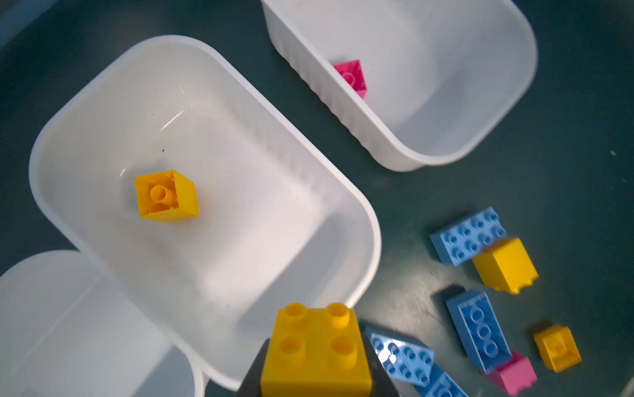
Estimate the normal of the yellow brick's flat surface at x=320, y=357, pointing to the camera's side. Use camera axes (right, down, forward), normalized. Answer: [0.01, -0.96, -0.28]
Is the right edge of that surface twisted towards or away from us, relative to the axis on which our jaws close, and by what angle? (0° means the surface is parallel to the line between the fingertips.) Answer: 0°.
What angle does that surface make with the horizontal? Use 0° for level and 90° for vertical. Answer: 66°.
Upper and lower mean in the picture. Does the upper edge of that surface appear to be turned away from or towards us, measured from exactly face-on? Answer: Away from us.
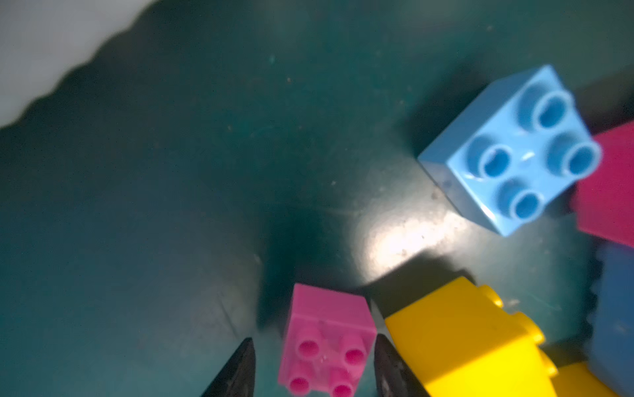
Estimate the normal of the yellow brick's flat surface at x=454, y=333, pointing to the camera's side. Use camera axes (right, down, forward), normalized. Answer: [-0.57, -0.79, -0.24]
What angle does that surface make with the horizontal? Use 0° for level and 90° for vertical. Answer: 89°.
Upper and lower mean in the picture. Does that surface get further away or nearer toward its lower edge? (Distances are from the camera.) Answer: Nearer.
